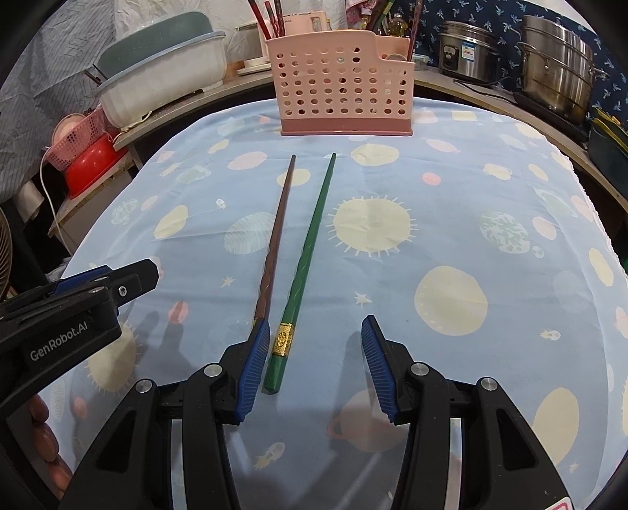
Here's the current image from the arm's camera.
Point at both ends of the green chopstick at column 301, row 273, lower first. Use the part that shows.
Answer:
column 270, row 393 and column 334, row 153
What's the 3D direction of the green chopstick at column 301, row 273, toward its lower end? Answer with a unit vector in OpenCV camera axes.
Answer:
[-0.19, 0.76, -0.63]
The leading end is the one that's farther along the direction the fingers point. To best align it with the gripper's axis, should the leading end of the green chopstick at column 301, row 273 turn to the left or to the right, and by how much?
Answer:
turn it left by 13 degrees
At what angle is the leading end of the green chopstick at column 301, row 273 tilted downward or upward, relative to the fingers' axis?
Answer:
up by 38 degrees
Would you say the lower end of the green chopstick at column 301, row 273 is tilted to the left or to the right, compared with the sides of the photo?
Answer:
left
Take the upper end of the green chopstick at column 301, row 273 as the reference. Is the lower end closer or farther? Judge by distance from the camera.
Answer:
closer
